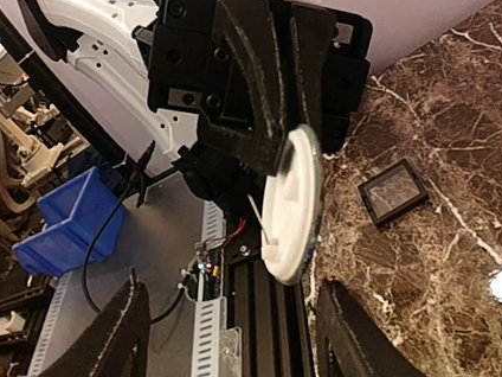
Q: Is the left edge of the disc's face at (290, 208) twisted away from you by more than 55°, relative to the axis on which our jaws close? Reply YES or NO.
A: YES
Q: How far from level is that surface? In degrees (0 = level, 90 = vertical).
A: 43°
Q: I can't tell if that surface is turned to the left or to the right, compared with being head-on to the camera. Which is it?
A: left
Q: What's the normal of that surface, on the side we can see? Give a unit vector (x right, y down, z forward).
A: [-0.95, -0.10, -0.29]
